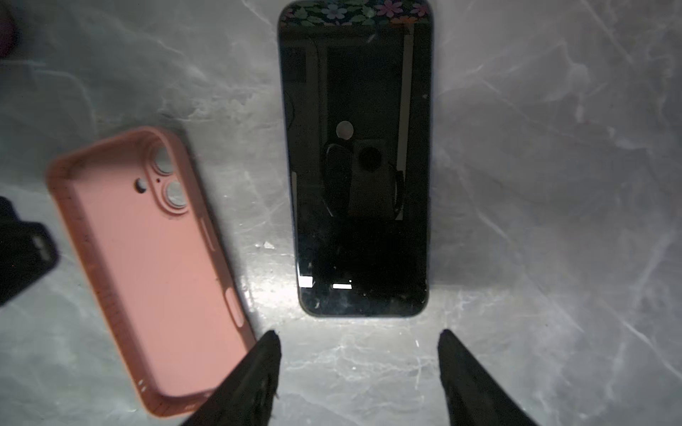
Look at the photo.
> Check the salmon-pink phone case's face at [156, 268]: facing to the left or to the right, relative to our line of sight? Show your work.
Normal (right, down, forward): (-0.09, 0.18, -0.98)
Result: To the left.
